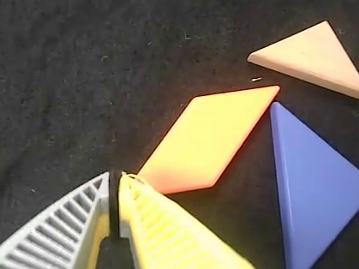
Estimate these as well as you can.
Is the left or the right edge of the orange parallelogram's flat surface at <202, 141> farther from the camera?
Right
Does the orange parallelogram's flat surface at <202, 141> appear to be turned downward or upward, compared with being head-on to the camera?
Up
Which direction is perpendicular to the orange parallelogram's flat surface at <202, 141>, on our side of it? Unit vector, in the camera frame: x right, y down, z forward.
x=0.09, y=-0.20, z=-0.98
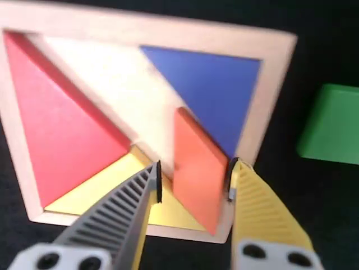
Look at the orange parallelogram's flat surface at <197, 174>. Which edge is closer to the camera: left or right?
Right
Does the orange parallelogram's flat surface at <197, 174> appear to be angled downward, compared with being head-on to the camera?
Yes
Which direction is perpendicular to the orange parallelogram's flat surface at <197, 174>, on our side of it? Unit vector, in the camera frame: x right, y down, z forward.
x=-0.31, y=0.50, z=-0.81
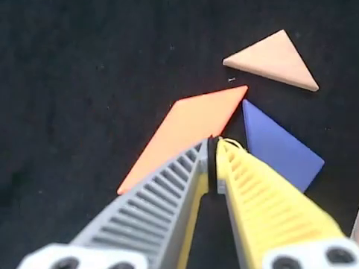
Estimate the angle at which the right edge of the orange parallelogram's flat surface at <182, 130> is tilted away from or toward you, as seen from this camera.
Toward by 3°
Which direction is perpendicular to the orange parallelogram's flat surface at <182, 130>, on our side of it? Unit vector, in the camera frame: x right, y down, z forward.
x=-0.06, y=-0.09, z=-0.99
